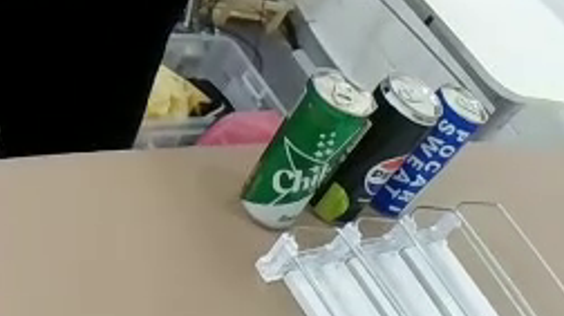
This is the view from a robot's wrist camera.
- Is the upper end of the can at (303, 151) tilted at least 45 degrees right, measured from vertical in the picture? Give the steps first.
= Ends: upper (353, 83); lower (255, 220)
Result: No.
